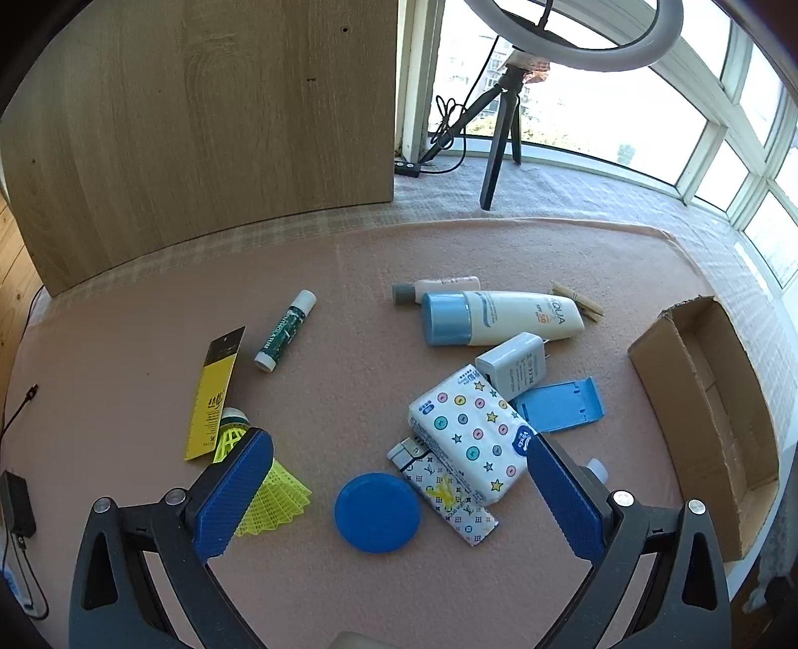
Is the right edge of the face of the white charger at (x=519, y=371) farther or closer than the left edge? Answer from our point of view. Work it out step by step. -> Normal (right, down, forward): [0.36, 0.17, -0.92]
Result: Farther.
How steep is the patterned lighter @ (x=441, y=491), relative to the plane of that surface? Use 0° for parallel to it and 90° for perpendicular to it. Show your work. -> Ends: upper (x=399, y=442); lower (x=484, y=538)
Axis, lower to upper (right, down, forward): [-0.62, -0.66, 0.42]
Other normal: [0.36, 0.17, -0.92]
Result: 46 degrees.
